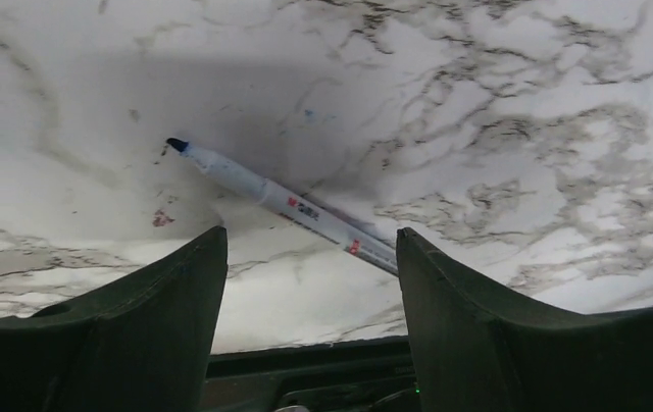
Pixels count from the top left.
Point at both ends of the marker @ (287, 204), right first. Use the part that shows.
(402, 266) and (167, 140)

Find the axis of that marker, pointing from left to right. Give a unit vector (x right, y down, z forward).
(0.73, 0.42, 0.54)

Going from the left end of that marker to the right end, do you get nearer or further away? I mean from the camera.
further away

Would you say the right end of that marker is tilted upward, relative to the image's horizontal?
no

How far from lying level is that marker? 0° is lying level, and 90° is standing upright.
6°

